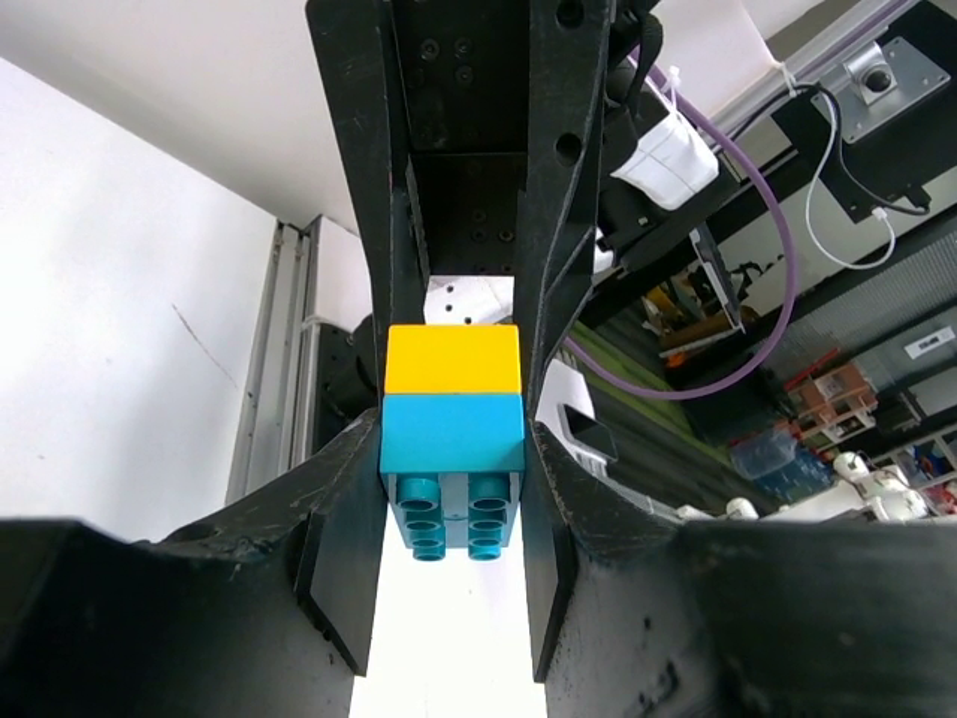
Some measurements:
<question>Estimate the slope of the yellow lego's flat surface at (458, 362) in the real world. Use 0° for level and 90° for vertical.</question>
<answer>45°</answer>
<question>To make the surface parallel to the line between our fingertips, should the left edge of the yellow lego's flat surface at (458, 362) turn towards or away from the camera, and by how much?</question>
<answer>Turn it away from the camera by 2°</answer>
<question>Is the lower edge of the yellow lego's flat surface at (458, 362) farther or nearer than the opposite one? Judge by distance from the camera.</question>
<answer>Nearer</answer>
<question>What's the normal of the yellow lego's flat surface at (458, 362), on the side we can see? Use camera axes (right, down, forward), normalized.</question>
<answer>[0.03, -0.53, -0.85]</answer>
